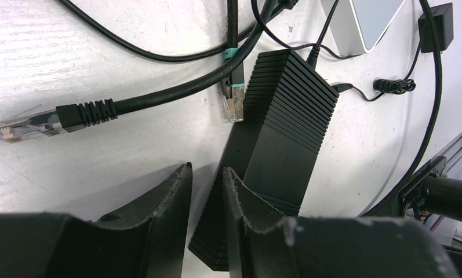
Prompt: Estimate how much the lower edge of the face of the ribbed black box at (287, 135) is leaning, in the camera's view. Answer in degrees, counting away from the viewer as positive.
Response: 10

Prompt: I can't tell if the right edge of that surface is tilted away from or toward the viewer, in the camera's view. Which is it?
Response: Away.

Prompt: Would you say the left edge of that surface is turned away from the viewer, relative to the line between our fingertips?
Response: No.

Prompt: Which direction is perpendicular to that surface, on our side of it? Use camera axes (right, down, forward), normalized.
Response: x=0.60, y=0.12, z=-0.79

